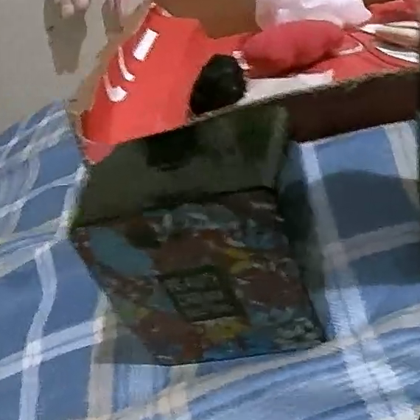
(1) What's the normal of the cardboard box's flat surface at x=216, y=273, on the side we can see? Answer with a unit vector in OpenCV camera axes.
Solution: (-0.16, 0.61, -0.78)
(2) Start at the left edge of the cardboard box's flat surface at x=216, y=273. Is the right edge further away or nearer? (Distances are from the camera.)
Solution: nearer
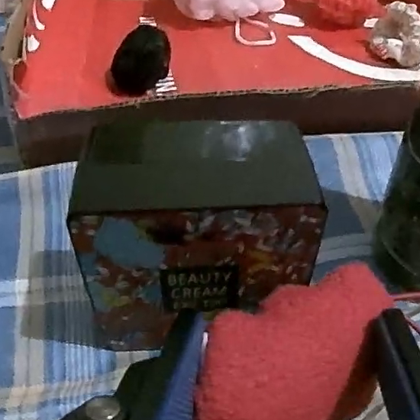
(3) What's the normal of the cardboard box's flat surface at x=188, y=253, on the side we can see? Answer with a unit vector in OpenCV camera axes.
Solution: (0.06, 0.67, -0.74)
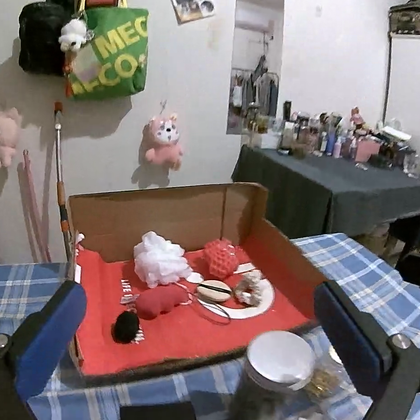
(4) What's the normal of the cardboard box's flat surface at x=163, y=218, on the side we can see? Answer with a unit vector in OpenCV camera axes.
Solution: (0.37, 0.39, -0.84)
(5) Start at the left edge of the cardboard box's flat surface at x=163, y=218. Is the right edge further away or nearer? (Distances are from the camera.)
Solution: further away
